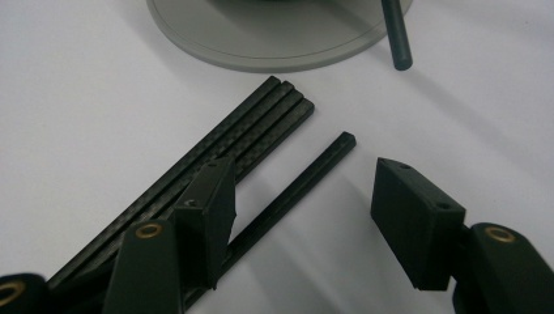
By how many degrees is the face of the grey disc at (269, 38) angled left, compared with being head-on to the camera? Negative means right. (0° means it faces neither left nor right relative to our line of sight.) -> 6
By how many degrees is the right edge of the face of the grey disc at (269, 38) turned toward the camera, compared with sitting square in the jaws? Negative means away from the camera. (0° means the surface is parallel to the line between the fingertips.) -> 4
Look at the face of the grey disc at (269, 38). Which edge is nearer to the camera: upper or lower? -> Lower
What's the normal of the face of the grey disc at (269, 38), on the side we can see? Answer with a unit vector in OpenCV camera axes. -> [-0.06, -0.37, -0.93]
